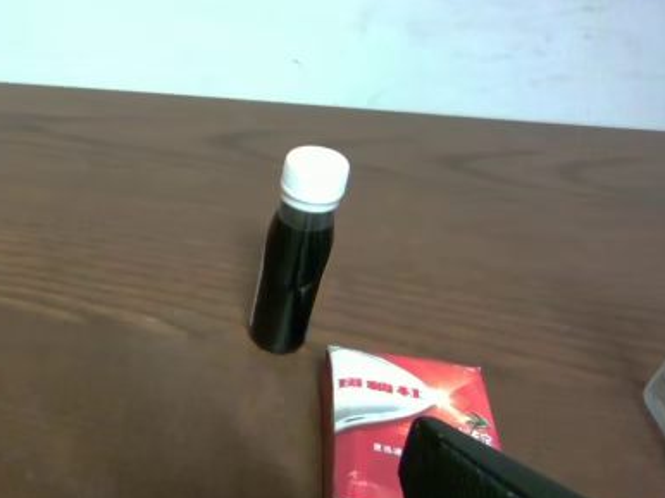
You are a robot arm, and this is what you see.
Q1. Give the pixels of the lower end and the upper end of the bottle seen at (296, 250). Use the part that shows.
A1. (271, 352) and (322, 147)

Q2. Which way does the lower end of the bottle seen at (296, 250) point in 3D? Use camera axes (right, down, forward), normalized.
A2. x=-0.22, y=0.79, z=0.57

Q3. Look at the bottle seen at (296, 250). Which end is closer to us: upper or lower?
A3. Upper.

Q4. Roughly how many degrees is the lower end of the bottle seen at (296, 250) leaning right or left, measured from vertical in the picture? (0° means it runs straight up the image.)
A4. Left by 14°.

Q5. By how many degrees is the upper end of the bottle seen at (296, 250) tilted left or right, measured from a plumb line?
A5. Right by 1°.

